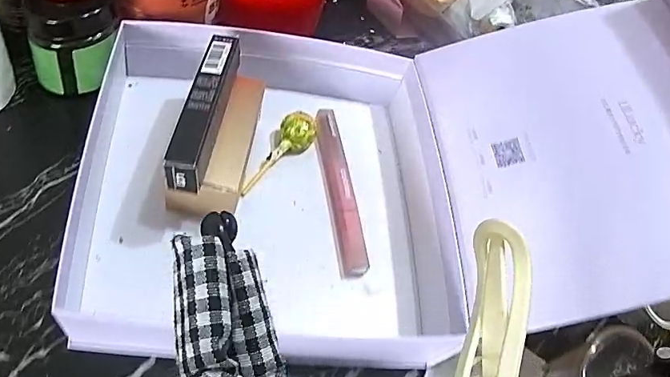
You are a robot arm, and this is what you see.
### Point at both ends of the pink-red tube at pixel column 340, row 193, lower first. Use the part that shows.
column 357, row 277 and column 320, row 109

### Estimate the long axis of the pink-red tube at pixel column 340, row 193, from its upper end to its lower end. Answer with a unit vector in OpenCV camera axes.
[0.18, 0.85, -0.50]

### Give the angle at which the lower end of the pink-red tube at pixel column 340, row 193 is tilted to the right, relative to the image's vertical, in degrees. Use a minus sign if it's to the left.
12

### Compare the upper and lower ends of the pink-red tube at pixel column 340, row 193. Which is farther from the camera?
the upper end

